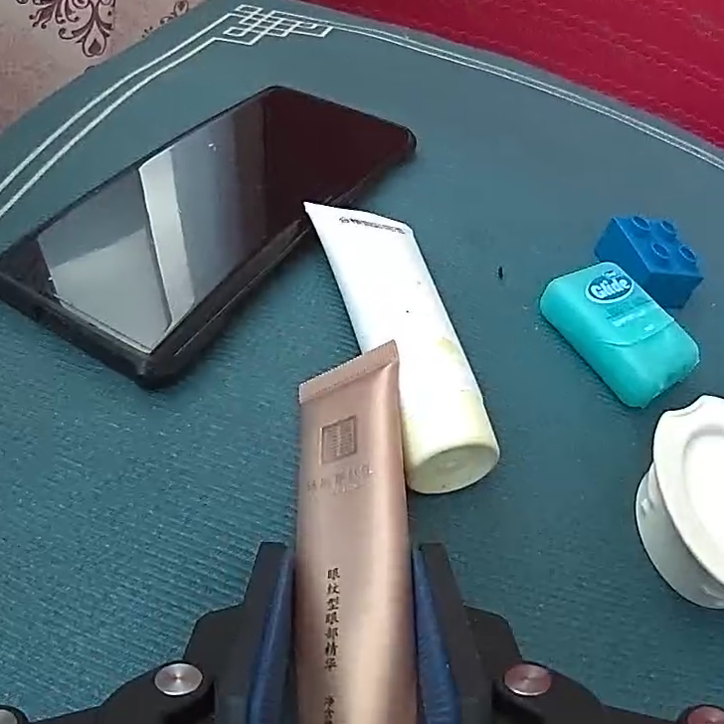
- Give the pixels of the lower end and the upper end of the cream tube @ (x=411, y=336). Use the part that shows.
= (x=475, y=483) and (x=343, y=190)
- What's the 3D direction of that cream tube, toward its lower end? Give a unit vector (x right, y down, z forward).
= (0.25, 0.71, -0.66)
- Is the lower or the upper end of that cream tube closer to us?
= lower
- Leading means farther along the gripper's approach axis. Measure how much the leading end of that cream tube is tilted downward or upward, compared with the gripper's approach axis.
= up by 36°
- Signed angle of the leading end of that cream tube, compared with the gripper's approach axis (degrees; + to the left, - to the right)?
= 16
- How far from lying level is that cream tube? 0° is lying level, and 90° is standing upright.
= 3°
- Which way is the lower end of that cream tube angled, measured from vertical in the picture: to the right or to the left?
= right
